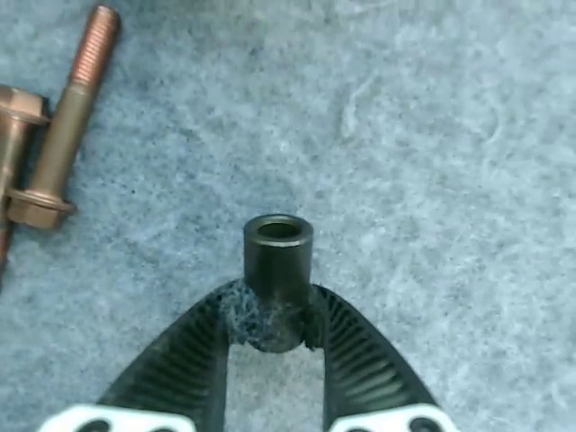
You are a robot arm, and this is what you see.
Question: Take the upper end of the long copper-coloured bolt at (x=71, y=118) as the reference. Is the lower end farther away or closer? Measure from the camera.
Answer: Closer.

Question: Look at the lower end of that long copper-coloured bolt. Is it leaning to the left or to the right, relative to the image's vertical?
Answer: Left.

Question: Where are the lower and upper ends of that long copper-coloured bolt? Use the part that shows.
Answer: (x=34, y=226) and (x=109, y=8)

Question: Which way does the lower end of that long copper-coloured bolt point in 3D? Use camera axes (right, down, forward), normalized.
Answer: [-0.26, 0.96, -0.10]

